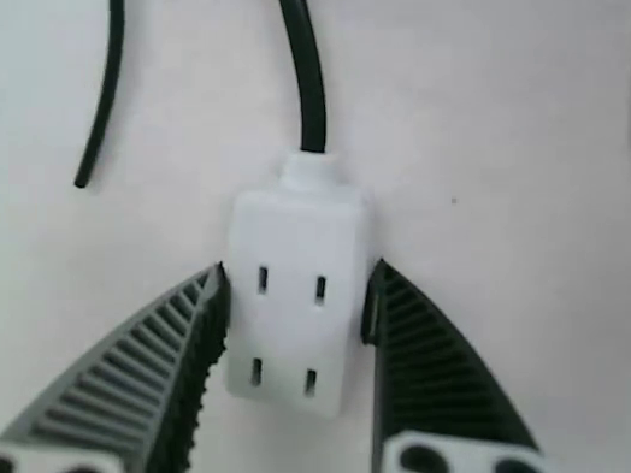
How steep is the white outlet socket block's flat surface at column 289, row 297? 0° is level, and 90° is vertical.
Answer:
8°
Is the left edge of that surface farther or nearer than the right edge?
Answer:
farther
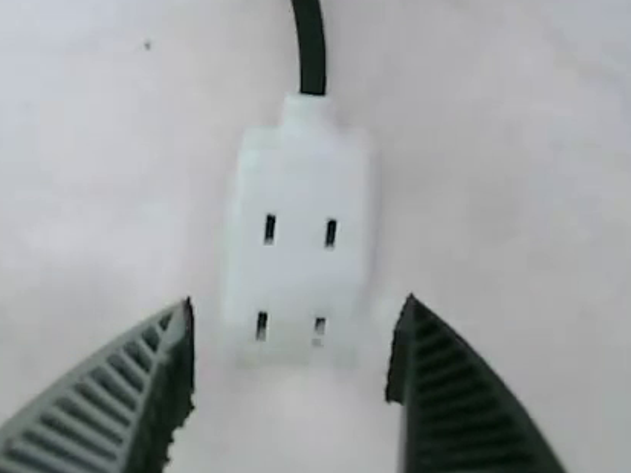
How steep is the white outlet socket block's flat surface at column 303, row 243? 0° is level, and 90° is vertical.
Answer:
2°
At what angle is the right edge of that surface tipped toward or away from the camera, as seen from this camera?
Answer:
away by 2°
